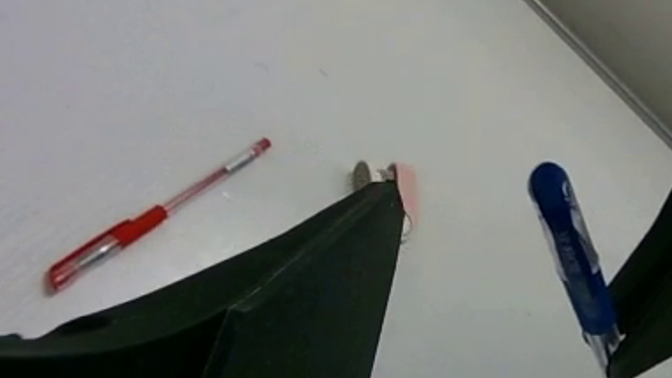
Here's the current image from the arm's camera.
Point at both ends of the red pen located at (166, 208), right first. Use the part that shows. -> (271, 142) and (42, 285)
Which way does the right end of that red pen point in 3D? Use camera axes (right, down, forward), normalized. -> [0.61, -0.50, 0.61]
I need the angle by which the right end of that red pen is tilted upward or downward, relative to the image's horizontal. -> upward by 32 deg
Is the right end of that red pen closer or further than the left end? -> further
